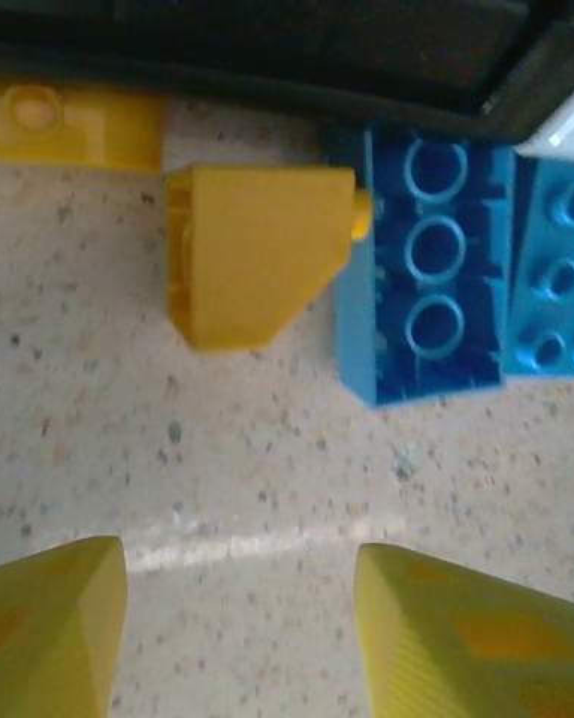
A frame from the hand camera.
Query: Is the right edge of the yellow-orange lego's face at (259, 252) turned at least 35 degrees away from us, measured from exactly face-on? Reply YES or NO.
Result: NO
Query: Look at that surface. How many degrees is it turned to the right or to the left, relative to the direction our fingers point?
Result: right by 16 degrees
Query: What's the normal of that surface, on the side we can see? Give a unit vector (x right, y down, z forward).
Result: (0.33, 0.27, -0.91)
